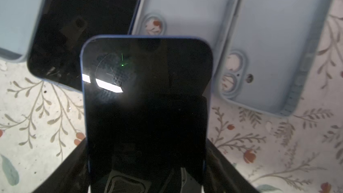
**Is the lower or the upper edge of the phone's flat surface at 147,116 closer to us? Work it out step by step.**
Normal (right, down, forward): [0.18, 0.27, -0.95]
Result: the upper edge

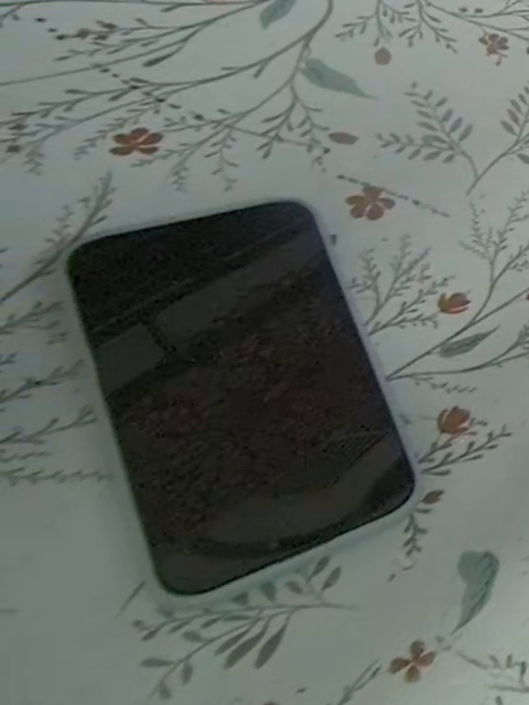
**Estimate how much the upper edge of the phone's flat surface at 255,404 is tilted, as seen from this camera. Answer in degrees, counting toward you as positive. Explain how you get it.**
Normal (right, down, forward): [-0.10, -0.49, -0.87]
Result: -27

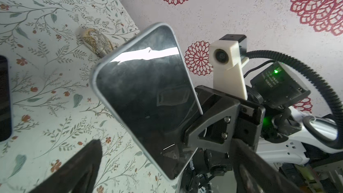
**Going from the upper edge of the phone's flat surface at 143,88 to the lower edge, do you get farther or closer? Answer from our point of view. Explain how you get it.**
Normal (right, down, forward): [0.64, 0.32, -0.69]
Result: farther

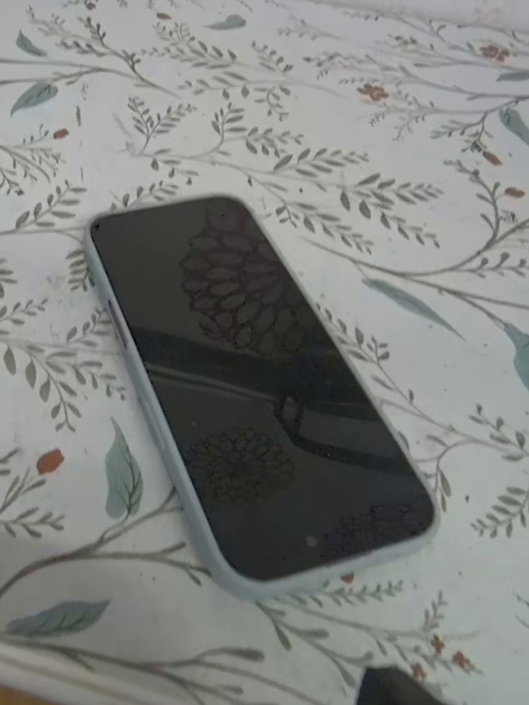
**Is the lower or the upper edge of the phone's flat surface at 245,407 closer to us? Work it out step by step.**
Normal (right, down, forward): [0.26, -0.58, -0.77]
Result: the lower edge

